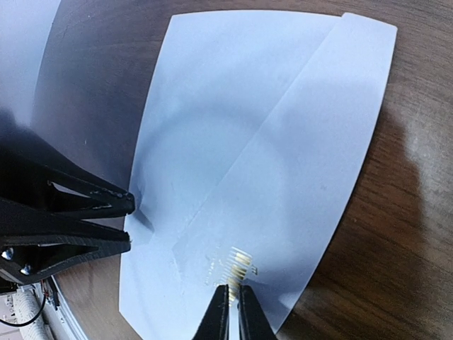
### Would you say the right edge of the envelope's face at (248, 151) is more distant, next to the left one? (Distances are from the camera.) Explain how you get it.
Normal (right, down, forward): [-0.58, 0.02, -0.82]
Result: nope

